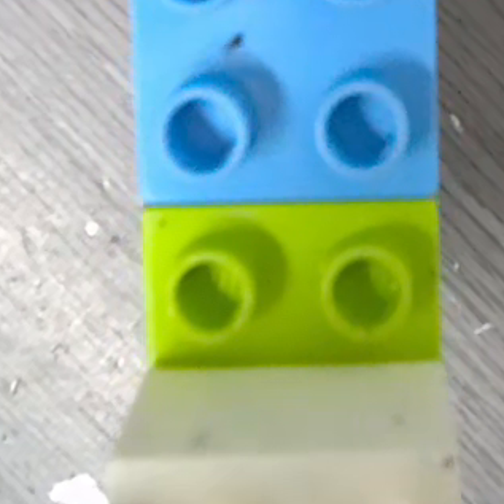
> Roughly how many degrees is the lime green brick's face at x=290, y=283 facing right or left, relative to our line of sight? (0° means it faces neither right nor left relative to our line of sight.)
5 degrees left.
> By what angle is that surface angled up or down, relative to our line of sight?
16 degrees down.
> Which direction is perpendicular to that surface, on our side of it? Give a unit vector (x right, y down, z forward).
(-0.12, 0.24, -0.96)
